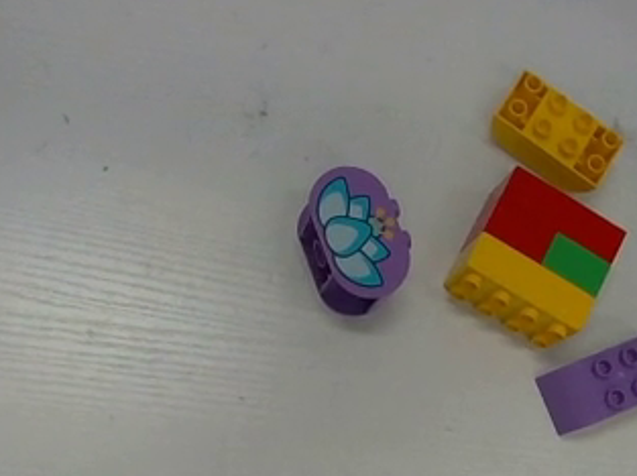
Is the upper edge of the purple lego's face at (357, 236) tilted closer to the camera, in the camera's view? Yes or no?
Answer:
No
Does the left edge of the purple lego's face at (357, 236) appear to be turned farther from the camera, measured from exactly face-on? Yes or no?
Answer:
No
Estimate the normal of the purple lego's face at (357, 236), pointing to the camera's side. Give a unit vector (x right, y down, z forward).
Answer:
[0.23, -0.34, -0.91]
